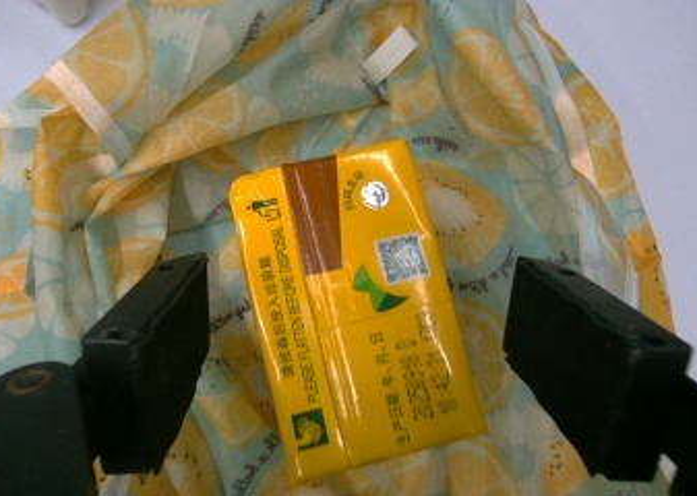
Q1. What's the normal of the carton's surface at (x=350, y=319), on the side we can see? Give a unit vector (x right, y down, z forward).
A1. x=0.09, y=-0.19, z=-0.98

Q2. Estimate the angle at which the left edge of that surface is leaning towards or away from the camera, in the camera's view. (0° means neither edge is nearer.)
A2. 5° towards.

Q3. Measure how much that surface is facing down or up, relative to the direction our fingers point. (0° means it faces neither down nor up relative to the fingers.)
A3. 29° up.

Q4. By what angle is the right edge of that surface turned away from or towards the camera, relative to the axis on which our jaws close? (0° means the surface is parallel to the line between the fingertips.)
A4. 0°.

